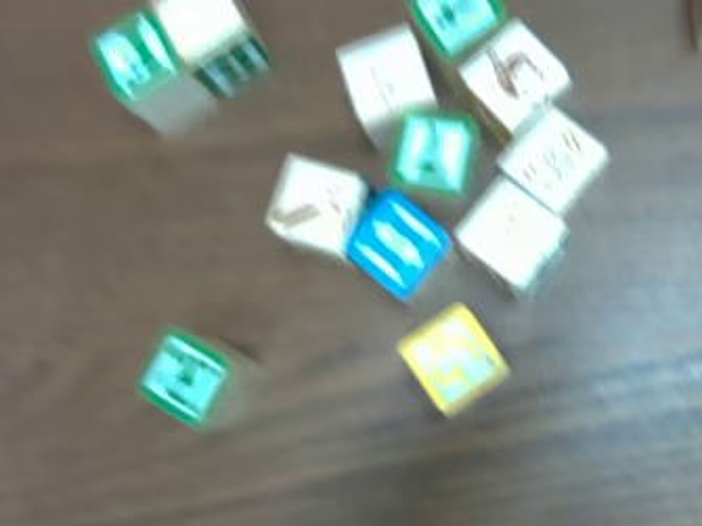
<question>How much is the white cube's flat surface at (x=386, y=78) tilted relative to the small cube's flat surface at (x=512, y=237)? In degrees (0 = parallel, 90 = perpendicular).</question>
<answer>3 deg.</answer>
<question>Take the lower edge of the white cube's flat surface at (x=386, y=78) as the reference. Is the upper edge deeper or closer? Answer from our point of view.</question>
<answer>Deeper.</answer>
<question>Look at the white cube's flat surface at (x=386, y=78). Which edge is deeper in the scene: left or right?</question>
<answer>Left.</answer>
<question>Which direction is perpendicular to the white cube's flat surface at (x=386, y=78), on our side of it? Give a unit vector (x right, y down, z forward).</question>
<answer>x=-0.34, y=-0.20, z=-0.92</answer>
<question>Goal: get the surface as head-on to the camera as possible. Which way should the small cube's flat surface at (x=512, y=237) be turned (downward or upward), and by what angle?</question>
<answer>Turn it down by 14 deg.</answer>
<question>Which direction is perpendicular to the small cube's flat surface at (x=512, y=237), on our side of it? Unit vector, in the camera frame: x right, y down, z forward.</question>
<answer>x=-0.29, y=-0.20, z=-0.94</answer>
